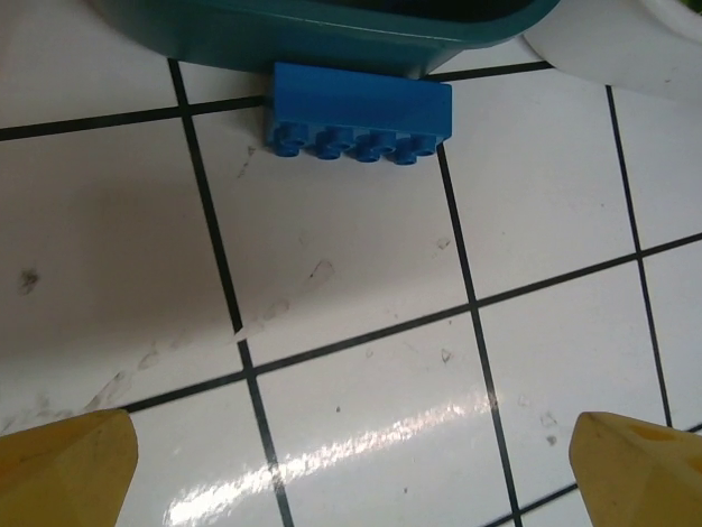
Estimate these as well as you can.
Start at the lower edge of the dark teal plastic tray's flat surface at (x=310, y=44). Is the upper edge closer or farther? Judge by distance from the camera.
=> Closer.
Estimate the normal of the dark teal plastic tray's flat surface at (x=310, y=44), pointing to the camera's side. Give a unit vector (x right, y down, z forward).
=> (-0.05, 0.99, 0.15)
